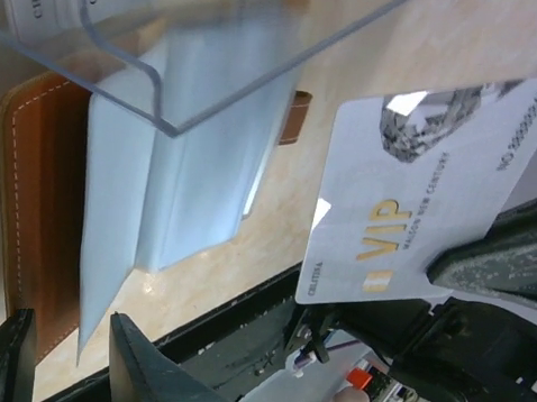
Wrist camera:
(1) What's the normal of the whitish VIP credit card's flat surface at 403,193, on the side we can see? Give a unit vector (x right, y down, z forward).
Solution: [0.21, 0.63, -0.75]
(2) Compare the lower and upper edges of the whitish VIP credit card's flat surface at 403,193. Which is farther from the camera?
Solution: Lower.
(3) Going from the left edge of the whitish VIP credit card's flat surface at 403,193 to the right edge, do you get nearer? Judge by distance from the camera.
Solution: No.
